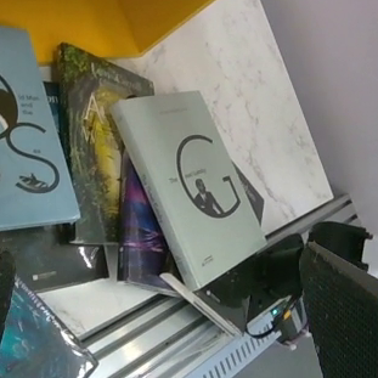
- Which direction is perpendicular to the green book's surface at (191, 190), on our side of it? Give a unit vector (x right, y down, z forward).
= [0.70, -0.33, -0.64]
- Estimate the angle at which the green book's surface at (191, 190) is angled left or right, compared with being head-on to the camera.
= Right by 48 degrees.
